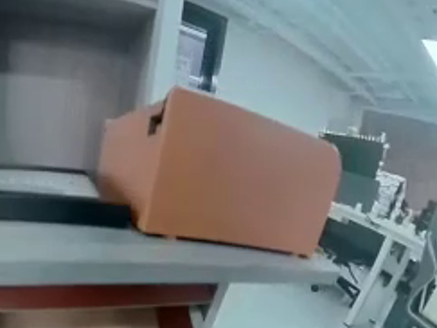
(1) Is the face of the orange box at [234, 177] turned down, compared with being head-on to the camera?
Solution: yes
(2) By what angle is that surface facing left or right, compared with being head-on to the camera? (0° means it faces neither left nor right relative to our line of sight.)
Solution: 34 degrees right
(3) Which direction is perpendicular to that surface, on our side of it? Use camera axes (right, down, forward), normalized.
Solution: [0.51, 0.08, -0.85]
